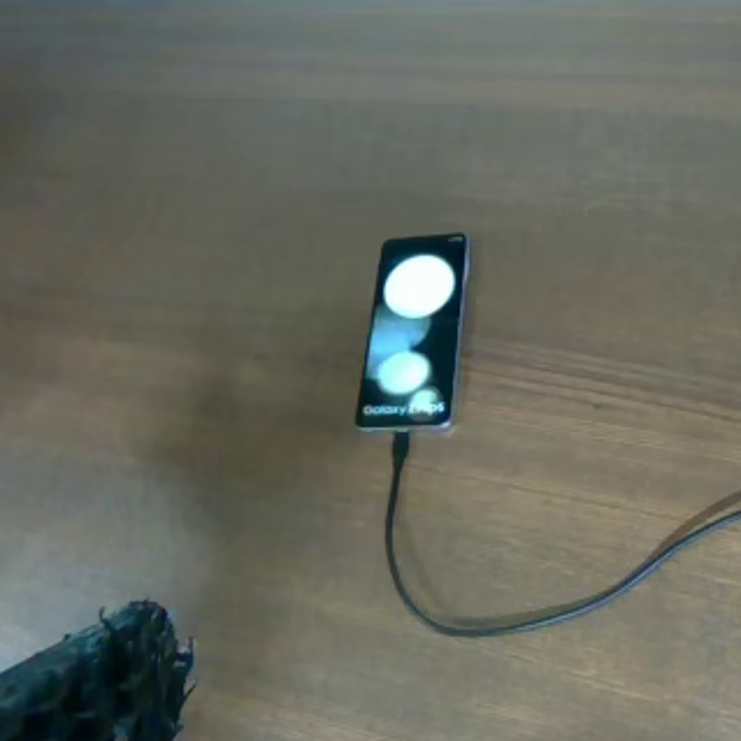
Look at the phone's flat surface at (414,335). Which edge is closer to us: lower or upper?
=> the lower edge
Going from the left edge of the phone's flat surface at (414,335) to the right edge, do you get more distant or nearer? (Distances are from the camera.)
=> nearer
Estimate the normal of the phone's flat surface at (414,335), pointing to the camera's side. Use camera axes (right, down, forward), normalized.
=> (-0.36, -0.45, -0.81)
